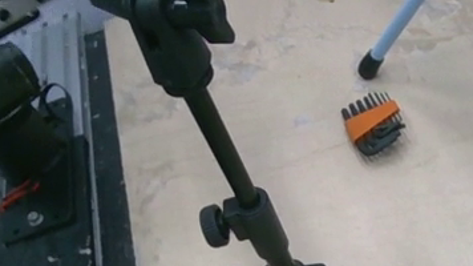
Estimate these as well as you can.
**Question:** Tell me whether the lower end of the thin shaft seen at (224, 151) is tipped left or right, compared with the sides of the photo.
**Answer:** right

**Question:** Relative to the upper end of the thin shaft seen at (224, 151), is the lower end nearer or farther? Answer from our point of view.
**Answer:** farther

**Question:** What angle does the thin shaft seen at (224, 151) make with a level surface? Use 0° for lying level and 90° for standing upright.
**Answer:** 87°

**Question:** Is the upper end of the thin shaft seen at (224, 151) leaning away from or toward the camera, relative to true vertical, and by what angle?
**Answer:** toward by 3°

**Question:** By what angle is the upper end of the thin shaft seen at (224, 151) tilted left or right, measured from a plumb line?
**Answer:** left by 1°

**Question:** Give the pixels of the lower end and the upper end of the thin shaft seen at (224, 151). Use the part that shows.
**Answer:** (252, 207) and (194, 91)

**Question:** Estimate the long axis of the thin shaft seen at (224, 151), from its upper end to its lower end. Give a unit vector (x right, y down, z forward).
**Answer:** [0.31, 0.68, 0.67]

